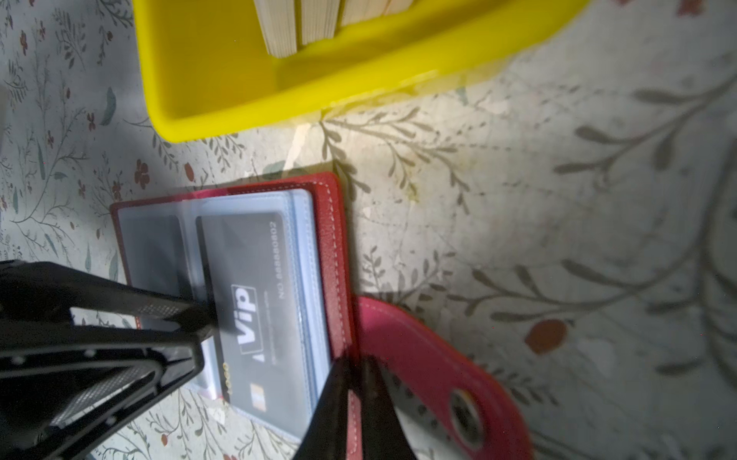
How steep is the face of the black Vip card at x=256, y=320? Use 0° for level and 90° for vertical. 2°
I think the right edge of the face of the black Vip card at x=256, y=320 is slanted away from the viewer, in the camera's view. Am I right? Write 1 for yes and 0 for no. 0
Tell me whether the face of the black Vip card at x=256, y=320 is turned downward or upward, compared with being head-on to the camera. Downward
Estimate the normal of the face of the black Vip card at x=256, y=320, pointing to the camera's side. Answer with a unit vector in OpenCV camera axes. x=-0.43, y=0.18, z=-0.88
